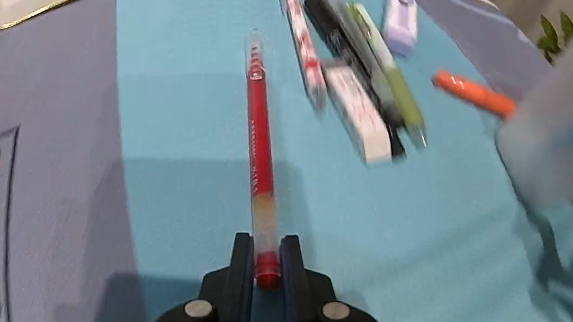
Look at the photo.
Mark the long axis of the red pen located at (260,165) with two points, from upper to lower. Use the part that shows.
(253,39) and (268,290)
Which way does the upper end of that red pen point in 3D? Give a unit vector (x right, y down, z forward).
[-0.09, -0.83, 0.55]
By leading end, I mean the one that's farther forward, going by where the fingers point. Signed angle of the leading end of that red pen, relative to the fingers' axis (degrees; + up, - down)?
41
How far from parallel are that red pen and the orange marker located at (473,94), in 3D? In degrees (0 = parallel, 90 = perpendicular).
66°
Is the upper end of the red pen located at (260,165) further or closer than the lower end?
further
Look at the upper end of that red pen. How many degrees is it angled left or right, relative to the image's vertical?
3° left
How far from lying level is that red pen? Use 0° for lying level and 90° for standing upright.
2°
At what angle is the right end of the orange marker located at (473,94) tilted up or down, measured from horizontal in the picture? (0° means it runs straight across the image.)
24° down
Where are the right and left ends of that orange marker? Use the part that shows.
(514,113) and (432,76)
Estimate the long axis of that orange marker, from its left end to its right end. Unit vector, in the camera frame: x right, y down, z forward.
[0.94, 0.32, -0.09]
